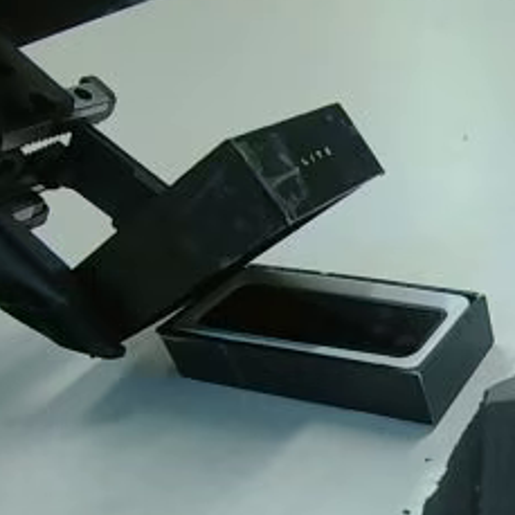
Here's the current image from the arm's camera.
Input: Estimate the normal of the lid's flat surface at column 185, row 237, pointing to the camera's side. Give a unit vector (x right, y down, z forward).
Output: x=-0.61, y=0.27, z=-0.74
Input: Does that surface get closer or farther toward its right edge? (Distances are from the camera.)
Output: closer
